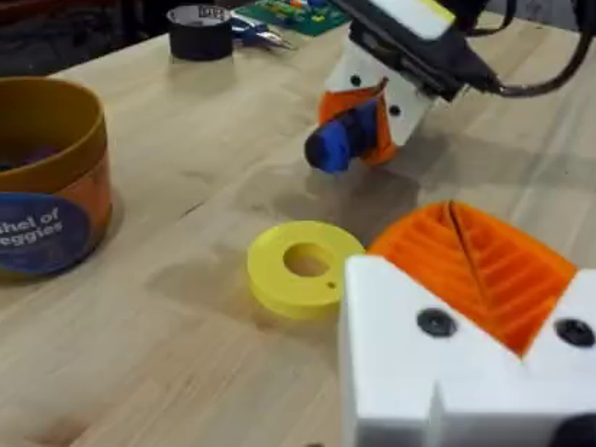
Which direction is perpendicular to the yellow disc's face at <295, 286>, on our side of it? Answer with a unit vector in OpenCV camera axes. x=0.01, y=-0.76, z=-0.65
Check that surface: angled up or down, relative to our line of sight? up
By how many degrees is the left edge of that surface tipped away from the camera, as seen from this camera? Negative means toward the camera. -1
